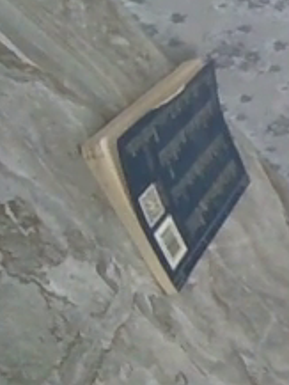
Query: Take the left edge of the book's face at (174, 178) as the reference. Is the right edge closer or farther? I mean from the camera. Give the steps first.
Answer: Normal (right, down, forward): x=0.85, y=-0.10, z=-0.52
Result: Farther.
